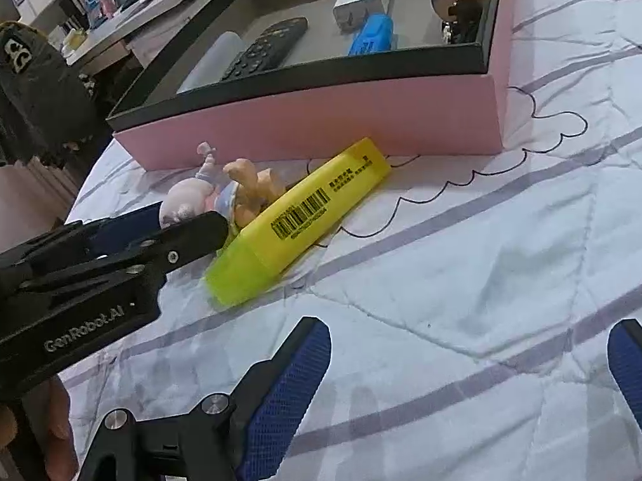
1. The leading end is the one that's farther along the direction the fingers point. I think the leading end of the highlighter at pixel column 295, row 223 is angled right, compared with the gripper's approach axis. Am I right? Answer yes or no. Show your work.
Ends: right column 382, row 152; left column 213, row 298
Axis, left to right (right, down, forward): [0.77, -0.64, -0.02]
Fingers: [0.35, -0.31, 0.89]
Result: yes
